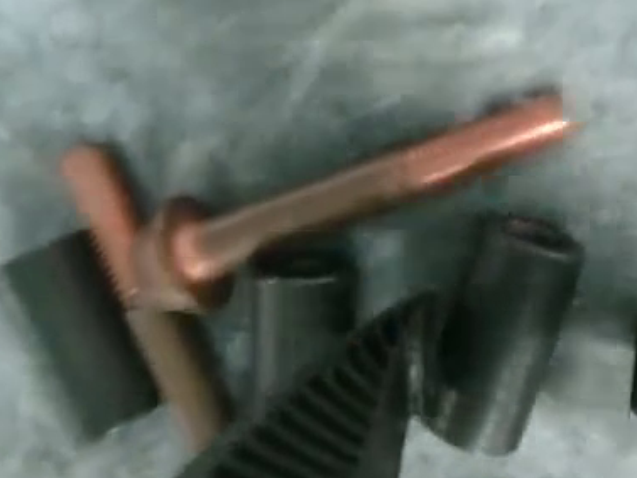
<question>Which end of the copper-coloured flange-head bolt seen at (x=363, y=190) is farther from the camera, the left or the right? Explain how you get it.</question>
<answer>Ends: right (x=568, y=112); left (x=133, y=277)
Axis, left to right (right, down, forward): [0.87, -0.32, -0.38]
Result: Left</answer>
